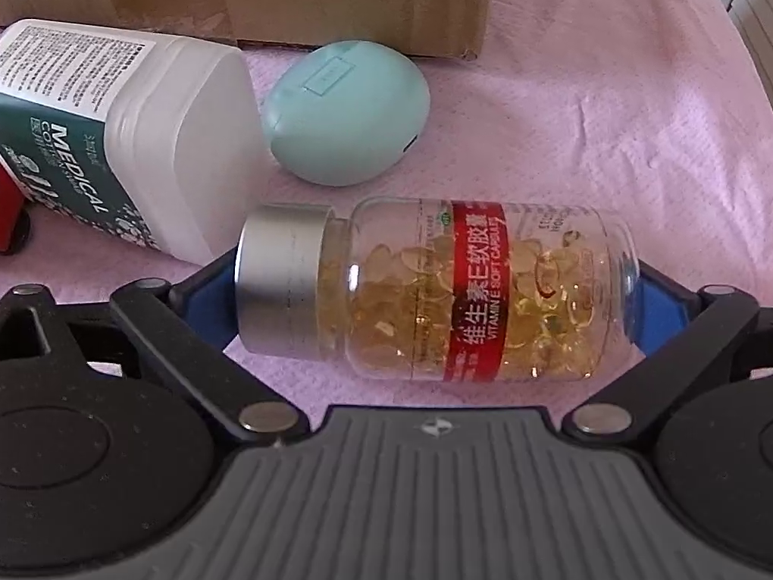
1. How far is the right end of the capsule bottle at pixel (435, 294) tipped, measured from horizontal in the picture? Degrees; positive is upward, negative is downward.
-5
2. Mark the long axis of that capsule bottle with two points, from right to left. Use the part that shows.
(637, 303) and (235, 270)
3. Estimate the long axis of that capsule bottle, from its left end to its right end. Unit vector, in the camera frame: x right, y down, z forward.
x=0.99, y=0.10, z=-0.04
